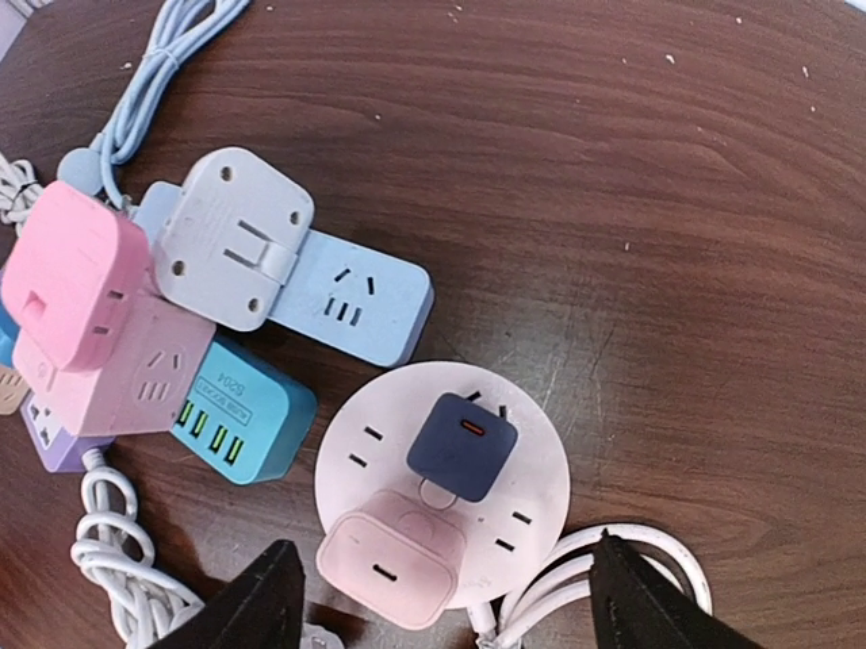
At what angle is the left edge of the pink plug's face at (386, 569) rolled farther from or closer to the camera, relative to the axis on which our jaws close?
5° farther.

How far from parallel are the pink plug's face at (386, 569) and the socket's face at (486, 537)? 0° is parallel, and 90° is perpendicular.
3°.

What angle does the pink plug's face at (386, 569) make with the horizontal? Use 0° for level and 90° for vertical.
2°.

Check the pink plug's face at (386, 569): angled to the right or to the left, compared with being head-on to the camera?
Left.

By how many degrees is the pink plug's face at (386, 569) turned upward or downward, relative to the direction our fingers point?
37° up.

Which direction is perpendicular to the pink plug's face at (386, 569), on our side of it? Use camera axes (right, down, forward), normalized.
(-0.12, -0.22, -0.97)

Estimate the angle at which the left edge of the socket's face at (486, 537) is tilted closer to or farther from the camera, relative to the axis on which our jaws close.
5° farther.

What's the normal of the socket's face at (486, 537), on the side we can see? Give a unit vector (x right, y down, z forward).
(-0.12, -0.18, -0.98)

